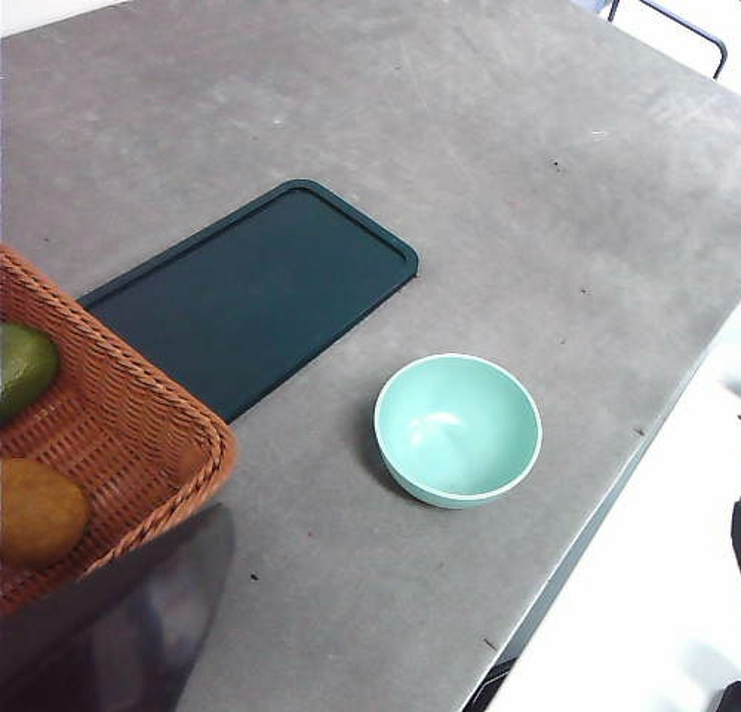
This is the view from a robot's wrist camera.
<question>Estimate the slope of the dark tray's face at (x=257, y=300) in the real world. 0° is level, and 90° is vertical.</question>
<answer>0°</answer>
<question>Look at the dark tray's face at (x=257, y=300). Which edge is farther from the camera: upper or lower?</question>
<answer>The upper edge</answer>
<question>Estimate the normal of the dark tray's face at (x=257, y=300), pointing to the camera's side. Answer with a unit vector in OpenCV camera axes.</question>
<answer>x=0.07, y=-0.60, z=-0.80</answer>
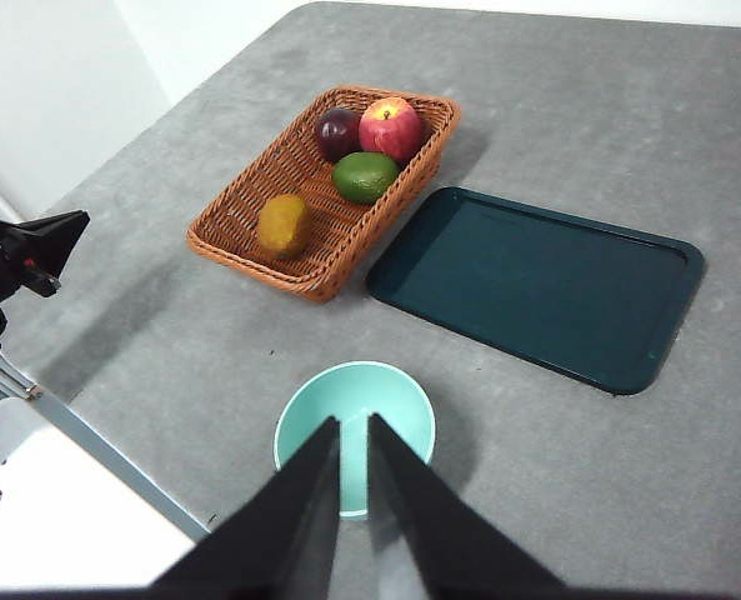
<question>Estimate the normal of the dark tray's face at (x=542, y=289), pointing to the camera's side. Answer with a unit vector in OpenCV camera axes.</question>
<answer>x=-0.23, y=-0.62, z=-0.75</answer>
